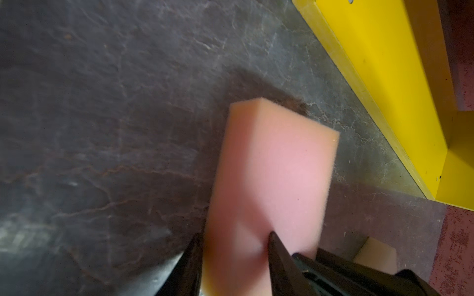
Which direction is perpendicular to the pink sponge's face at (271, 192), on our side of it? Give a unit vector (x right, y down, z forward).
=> [0.45, 0.07, -0.89]
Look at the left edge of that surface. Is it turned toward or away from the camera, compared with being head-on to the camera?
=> Toward the camera
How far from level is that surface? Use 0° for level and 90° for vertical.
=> 5 deg
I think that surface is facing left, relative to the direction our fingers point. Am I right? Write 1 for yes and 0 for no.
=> 0
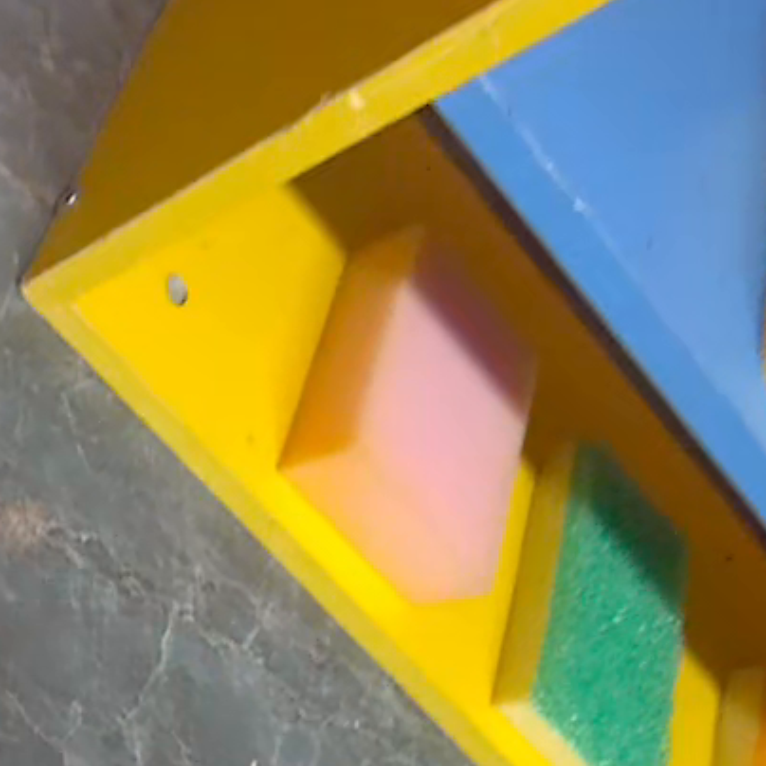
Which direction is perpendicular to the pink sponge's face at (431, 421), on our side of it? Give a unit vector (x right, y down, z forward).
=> [0.79, -0.29, -0.54]
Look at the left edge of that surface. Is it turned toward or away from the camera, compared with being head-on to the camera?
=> Toward the camera
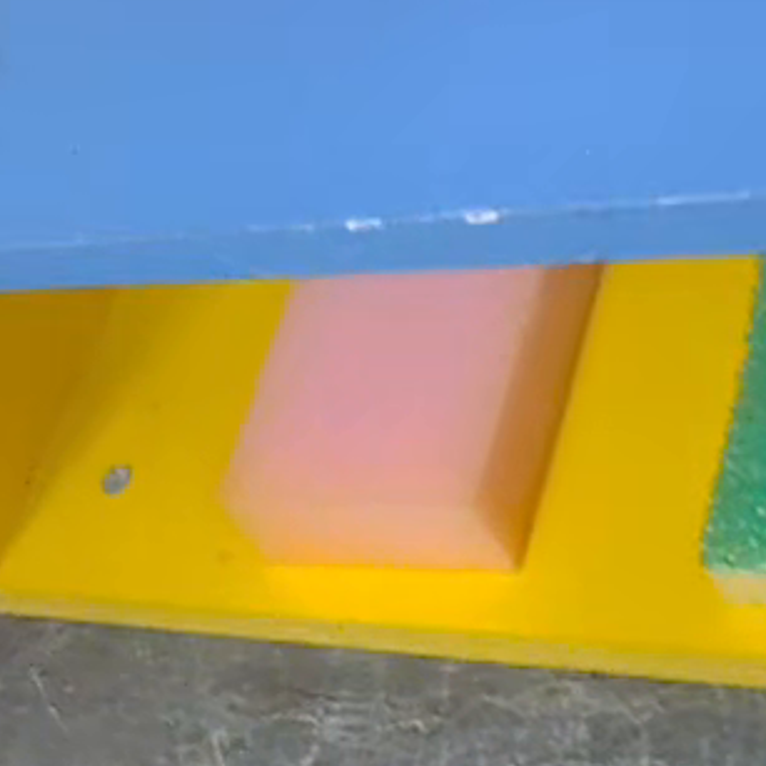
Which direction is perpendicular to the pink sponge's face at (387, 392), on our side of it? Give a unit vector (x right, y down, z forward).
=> [-0.41, -0.58, -0.70]
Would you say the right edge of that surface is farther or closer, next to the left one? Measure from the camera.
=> Closer
